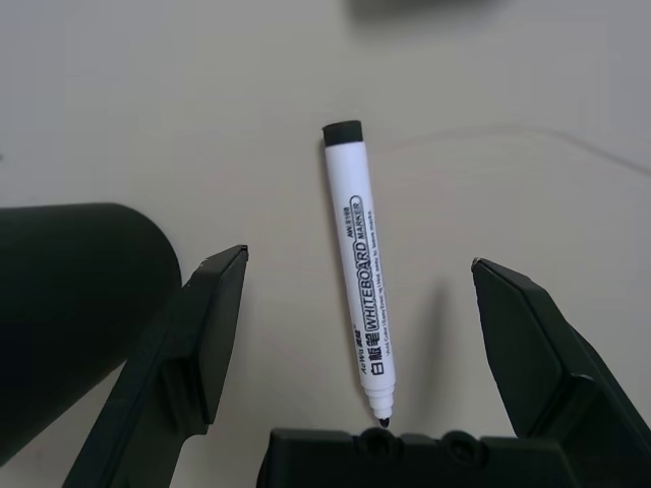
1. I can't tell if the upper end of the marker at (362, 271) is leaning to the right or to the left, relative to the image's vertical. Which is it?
To the left
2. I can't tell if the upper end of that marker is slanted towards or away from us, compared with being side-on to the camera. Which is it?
Towards us
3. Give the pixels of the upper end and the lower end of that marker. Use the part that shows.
(341, 122) and (384, 427)
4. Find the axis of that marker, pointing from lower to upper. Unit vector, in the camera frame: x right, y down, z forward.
[-0.15, -0.98, -0.16]
